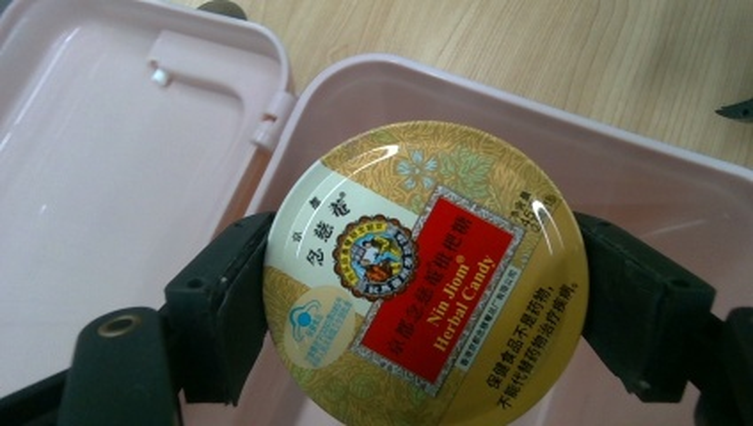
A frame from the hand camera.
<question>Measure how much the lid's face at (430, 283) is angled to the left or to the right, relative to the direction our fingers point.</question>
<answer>Left by 5 degrees.</answer>
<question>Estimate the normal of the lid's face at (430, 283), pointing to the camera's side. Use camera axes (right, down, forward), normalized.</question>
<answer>(-0.08, 0.04, -1.00)</answer>
